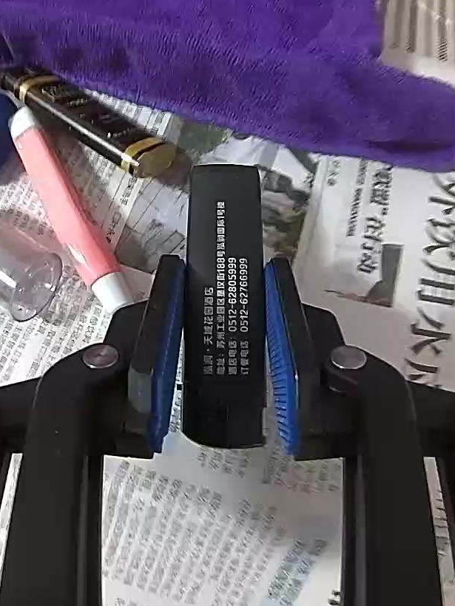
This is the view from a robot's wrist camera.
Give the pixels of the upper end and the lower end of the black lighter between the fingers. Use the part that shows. (224, 163) and (225, 449)
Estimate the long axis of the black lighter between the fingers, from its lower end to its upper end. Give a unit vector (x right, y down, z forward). [0.00, -0.95, 0.30]
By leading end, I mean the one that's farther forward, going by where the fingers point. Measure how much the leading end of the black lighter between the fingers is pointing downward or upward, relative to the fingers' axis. 39° up
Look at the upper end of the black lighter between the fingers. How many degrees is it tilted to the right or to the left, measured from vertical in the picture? 0°
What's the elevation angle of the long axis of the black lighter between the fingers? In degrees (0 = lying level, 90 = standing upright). 5°
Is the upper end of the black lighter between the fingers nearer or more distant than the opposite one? more distant
